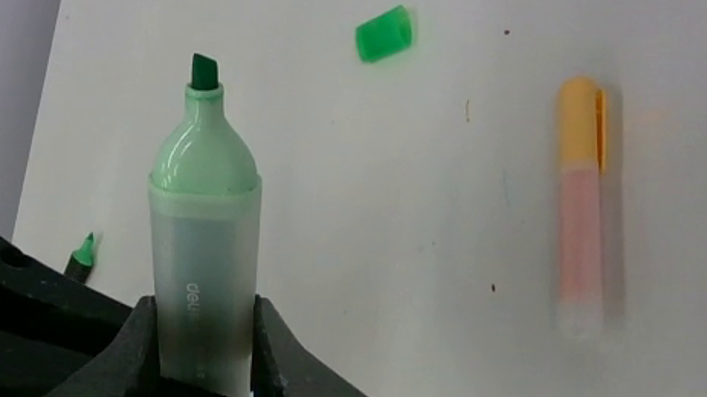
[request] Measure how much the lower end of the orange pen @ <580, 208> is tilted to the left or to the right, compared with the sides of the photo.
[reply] 1 deg to the left.
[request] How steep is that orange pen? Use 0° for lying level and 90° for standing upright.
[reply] 2 deg.
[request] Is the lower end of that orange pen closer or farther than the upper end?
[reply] Closer.
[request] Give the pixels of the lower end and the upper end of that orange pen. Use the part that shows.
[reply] <577, 338> and <581, 76>
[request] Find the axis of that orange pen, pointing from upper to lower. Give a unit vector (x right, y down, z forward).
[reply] x=-0.07, y=0.97, z=-0.22
